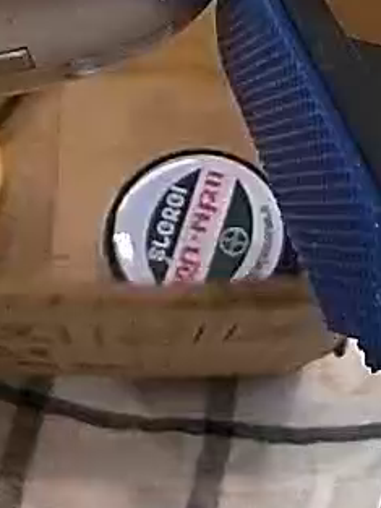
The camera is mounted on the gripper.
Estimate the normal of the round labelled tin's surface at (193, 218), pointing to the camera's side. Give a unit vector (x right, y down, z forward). x=0.17, y=-0.25, z=-0.95
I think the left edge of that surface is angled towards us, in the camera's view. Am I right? yes
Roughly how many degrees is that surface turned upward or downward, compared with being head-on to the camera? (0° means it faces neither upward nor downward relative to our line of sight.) up by 17°
